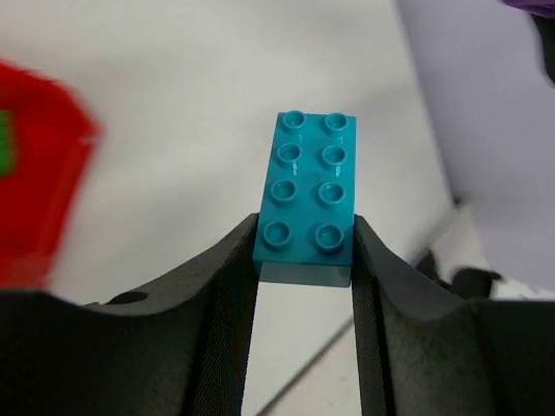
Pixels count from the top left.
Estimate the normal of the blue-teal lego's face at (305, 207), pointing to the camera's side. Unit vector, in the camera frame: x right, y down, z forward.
[-0.08, -0.55, -0.83]

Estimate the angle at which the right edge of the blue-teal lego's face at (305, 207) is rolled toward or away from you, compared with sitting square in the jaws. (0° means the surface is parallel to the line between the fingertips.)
0 degrees

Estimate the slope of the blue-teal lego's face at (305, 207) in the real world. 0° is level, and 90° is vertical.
51 degrees

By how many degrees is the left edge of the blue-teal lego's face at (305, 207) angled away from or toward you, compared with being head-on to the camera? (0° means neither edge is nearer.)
away from me by 2 degrees

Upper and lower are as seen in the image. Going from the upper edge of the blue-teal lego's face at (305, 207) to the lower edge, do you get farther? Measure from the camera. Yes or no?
no

